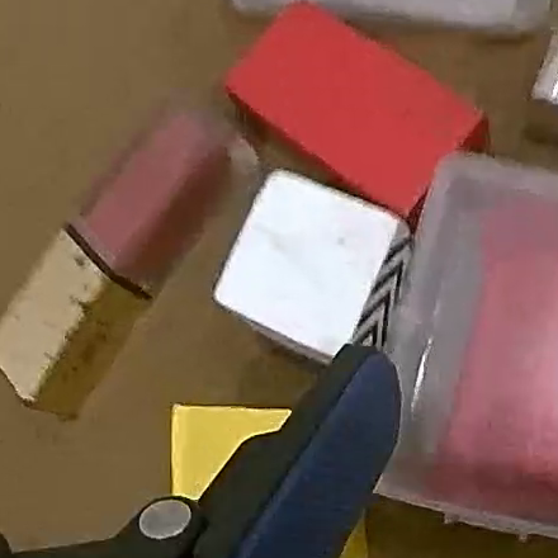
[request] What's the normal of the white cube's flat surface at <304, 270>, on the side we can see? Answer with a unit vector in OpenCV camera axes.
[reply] (-0.37, -0.23, -0.90)
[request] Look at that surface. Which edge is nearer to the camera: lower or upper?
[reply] The lower edge
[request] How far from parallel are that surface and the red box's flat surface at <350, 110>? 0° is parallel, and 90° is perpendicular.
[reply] 4°
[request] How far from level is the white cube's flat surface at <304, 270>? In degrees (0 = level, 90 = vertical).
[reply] 2°
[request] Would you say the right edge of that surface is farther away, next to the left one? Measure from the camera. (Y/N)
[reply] N
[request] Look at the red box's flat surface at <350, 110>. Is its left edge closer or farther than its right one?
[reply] Farther
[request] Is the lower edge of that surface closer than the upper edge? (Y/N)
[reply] Y
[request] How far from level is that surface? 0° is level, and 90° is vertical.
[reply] 2°
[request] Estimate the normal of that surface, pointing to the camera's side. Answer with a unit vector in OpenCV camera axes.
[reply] (-0.37, -0.29, -0.88)
